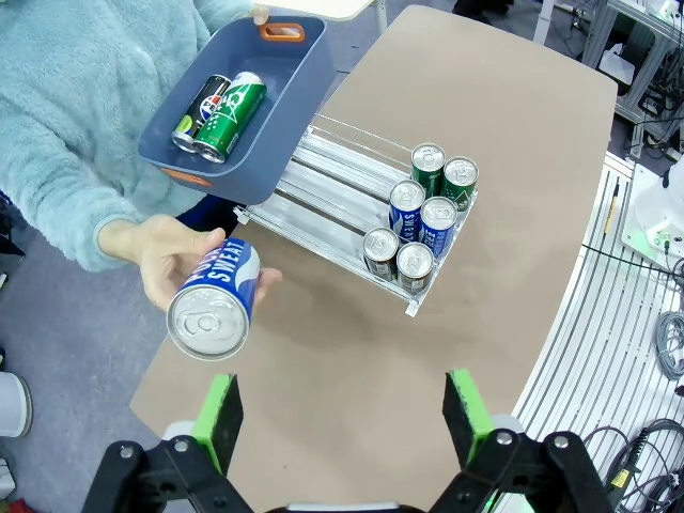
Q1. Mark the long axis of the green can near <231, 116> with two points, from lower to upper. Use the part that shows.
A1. <207, 159> and <256, 74>

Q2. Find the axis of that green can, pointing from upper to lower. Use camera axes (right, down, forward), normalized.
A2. x=-0.37, y=0.91, z=-0.19

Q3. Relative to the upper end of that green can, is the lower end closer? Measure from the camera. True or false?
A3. true

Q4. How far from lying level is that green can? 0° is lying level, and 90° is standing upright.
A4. 3 deg

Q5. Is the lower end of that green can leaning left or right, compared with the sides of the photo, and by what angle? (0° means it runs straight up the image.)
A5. left by 30 deg

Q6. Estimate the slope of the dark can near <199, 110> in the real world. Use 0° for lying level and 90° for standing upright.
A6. 2 deg

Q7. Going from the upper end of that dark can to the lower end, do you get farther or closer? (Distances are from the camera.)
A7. closer

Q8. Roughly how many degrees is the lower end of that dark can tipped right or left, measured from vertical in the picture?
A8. left by 33 deg

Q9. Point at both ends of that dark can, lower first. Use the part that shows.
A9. <177, 146> and <223, 76>

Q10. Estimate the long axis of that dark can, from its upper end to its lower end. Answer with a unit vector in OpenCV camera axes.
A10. x=-0.40, y=0.89, z=-0.19

